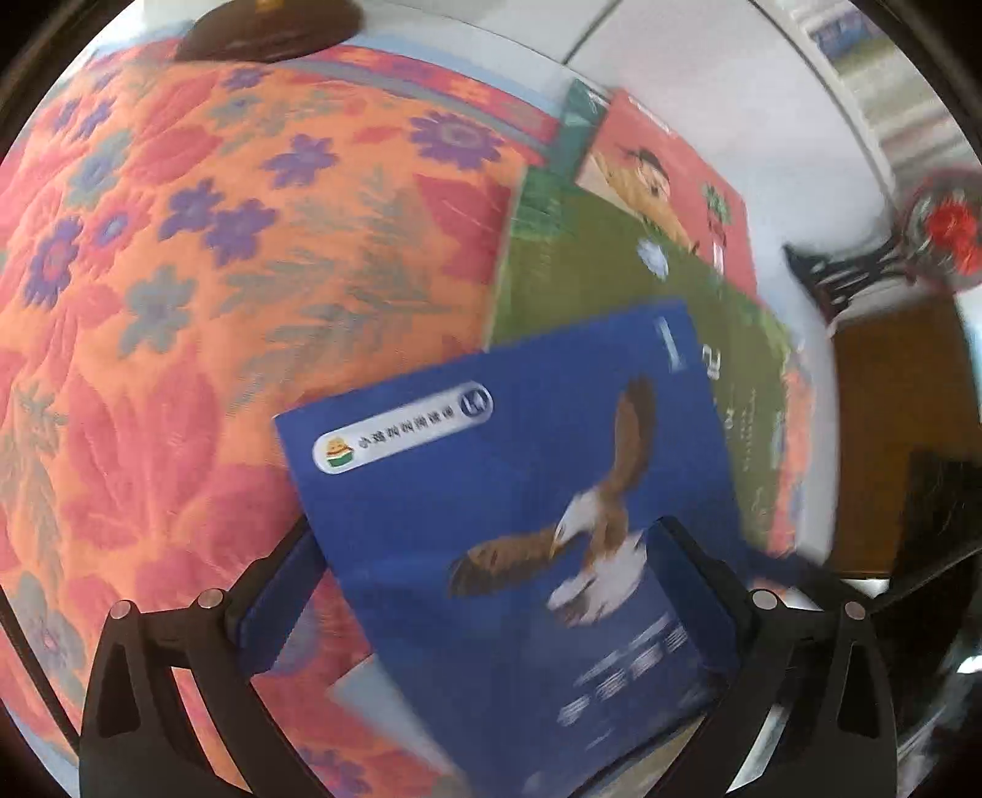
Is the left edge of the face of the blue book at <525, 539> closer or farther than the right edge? Closer
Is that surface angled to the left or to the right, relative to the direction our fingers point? To the right
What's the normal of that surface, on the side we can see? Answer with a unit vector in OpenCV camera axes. x=0.34, y=-0.09, z=-0.93
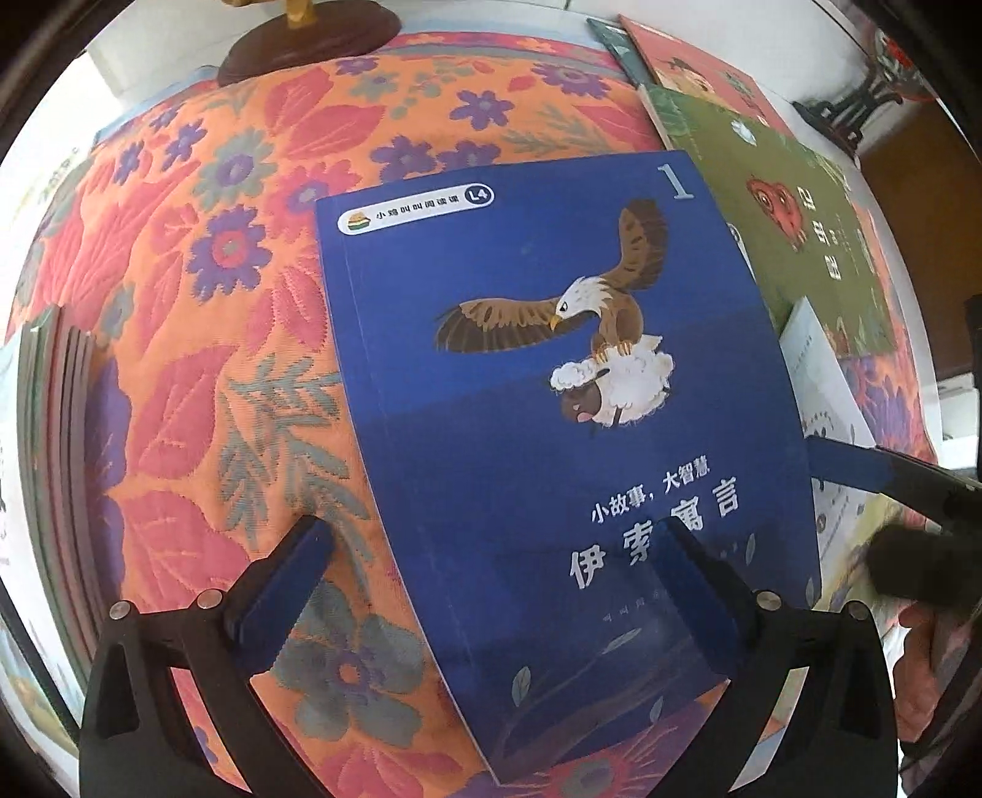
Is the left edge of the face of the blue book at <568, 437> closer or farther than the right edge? Closer
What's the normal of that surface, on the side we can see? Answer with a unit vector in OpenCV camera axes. x=0.08, y=-0.16, z=-0.98
